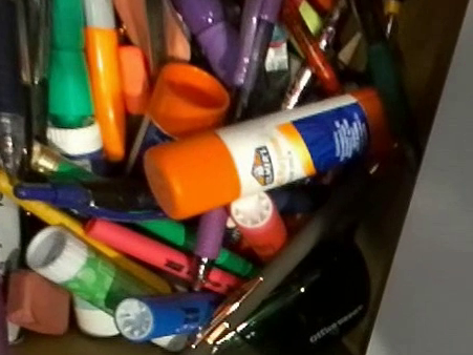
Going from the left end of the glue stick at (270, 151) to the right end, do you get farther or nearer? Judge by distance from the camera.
Farther
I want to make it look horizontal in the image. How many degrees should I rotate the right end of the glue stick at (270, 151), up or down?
Turn it 19° down
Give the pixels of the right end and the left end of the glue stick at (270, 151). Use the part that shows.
(384, 113) and (152, 191)
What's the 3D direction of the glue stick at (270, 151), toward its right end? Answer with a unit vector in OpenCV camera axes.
(0.87, -0.34, 0.35)
